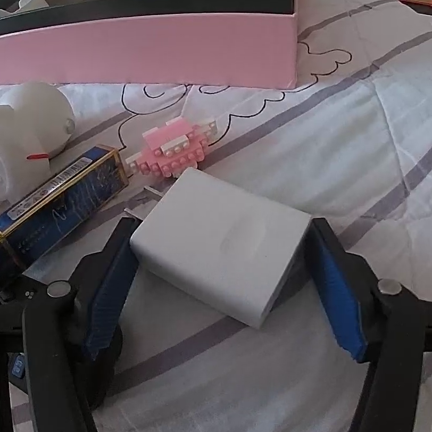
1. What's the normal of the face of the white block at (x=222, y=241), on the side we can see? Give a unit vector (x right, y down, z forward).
(-0.09, -0.49, -0.86)
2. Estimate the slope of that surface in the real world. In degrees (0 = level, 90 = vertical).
2 deg
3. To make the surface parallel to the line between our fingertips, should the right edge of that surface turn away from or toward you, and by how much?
turn it 5 deg away from me
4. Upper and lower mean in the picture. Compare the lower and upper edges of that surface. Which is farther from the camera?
upper
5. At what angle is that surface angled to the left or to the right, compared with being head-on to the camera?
5 deg left
